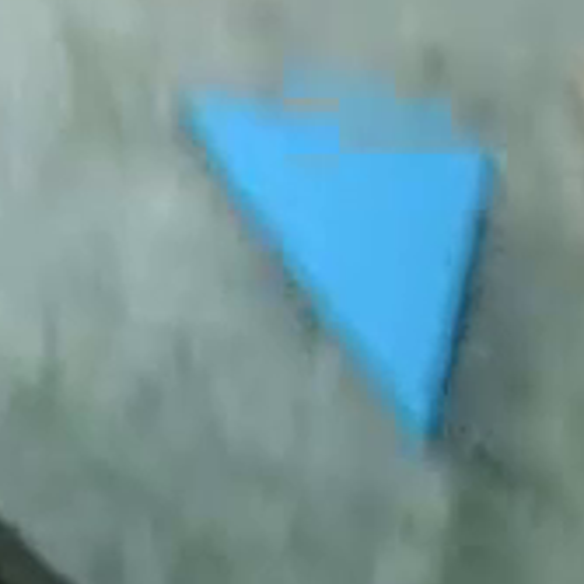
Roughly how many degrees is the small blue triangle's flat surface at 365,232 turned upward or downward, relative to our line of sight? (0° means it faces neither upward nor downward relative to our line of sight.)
up by 20°
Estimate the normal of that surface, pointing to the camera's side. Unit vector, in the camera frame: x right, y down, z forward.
(-0.03, -0.31, -0.95)
